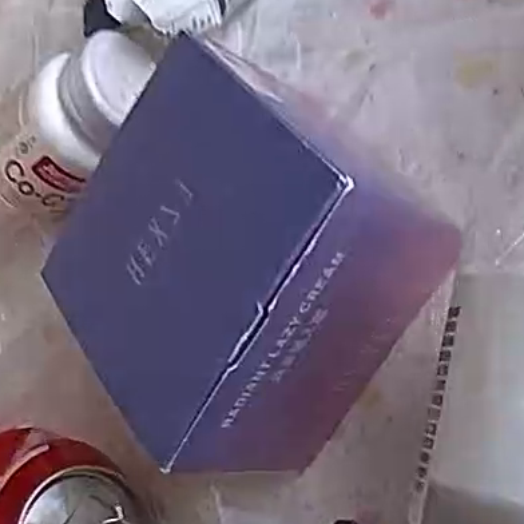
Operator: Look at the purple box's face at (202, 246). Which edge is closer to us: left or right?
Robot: Right.
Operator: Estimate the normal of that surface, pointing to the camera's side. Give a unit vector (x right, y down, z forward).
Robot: (-0.66, -0.17, -0.73)
